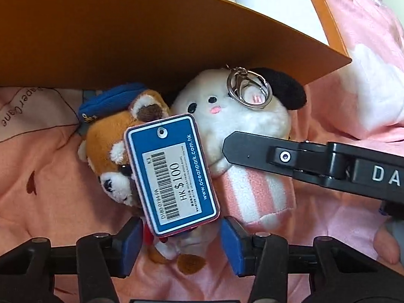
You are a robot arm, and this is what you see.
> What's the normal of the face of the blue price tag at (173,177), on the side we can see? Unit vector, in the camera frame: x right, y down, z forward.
(0.34, -0.10, -0.93)
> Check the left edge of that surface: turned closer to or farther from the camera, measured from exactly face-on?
closer to the camera
